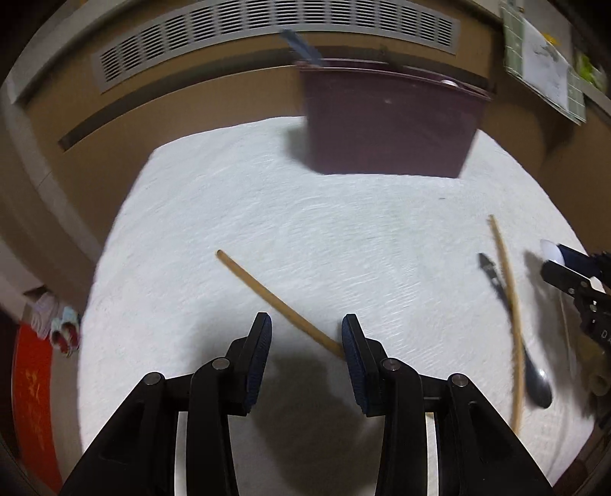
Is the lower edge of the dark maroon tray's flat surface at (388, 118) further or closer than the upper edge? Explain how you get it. Normal (right, down, forward): [0.03, 0.79, -0.61]
Result: Further
